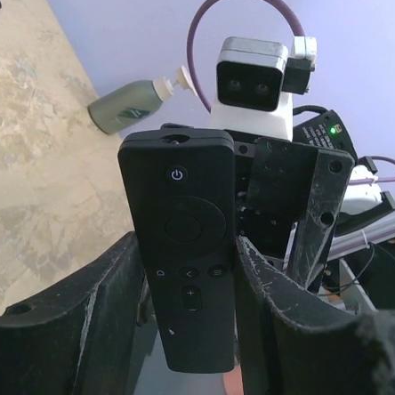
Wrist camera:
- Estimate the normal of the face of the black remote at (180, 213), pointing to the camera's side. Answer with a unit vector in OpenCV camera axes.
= [-0.03, 0.59, -0.80]
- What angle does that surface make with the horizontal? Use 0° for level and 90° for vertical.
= 87°
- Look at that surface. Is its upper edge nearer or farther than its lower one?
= Nearer
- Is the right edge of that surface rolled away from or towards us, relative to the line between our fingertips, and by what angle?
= Towards by 1°
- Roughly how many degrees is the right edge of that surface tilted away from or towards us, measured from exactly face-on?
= Towards by 5°
